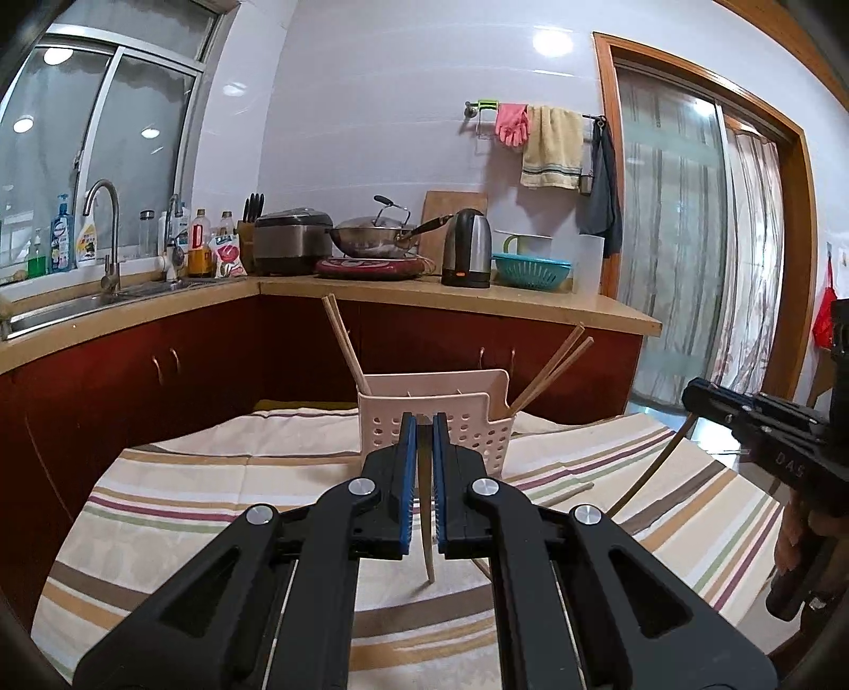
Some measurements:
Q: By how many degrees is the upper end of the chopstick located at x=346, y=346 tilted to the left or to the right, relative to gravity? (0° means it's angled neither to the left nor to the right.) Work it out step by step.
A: Ends: upper x=326, y=295; lower x=367, y=396
Axis, lower to upper (right, down, forward): (-0.30, -0.90, -0.31)
Up: (0.06, -0.96, -0.29)
Result: 21 deg left
